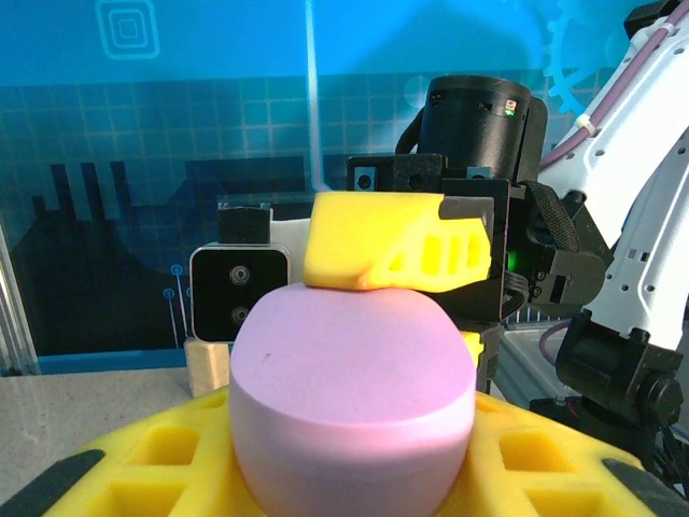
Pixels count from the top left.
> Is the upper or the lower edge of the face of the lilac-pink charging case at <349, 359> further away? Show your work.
Normal (right, down, forward): x=0.05, y=-0.92, z=-0.39
Result: The upper edge
